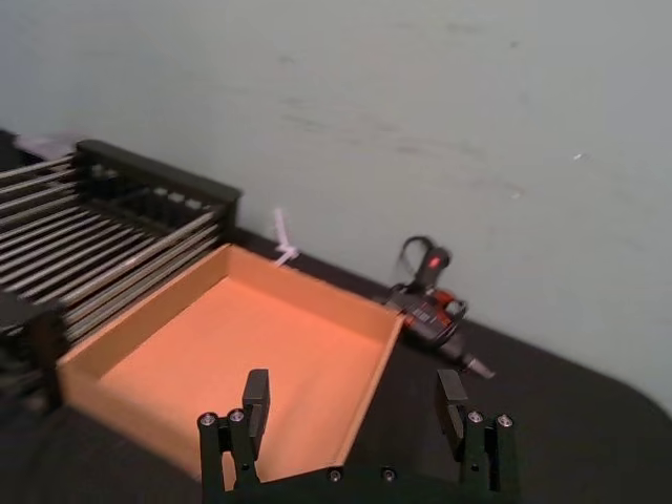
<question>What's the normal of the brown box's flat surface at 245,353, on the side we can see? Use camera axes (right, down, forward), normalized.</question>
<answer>[0.20, -0.84, -0.50]</answer>
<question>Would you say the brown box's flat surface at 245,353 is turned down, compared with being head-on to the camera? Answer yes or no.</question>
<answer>no</answer>
